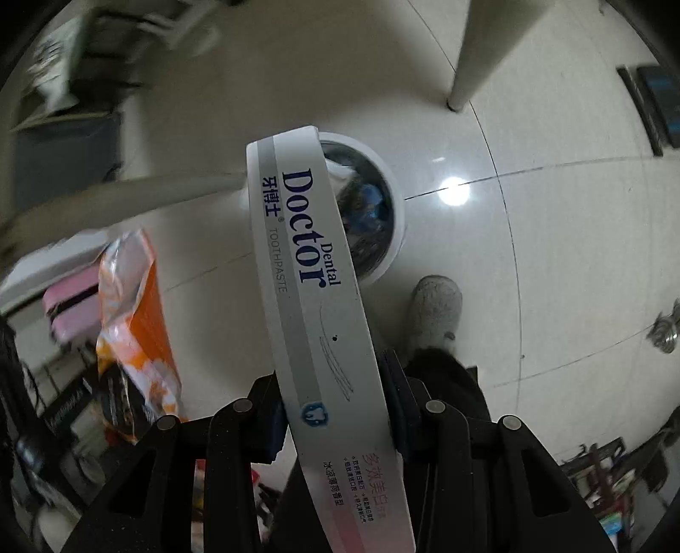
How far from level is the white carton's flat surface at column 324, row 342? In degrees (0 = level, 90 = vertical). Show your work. Normal (right, down, forward): x=0.01, y=-0.23, z=-0.97
Up: x=-0.27, y=0.28, z=-0.92
Result: 35°
